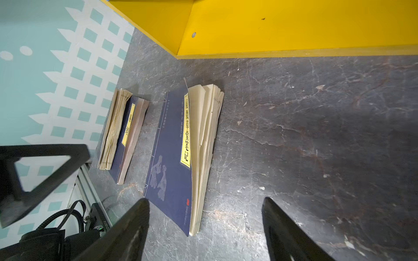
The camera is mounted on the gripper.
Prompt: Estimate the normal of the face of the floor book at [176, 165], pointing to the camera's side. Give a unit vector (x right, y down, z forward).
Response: x=-0.64, y=-0.21, z=-0.74

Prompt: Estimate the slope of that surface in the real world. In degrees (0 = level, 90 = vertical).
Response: 6 degrees

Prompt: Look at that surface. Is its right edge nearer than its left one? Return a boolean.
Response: true

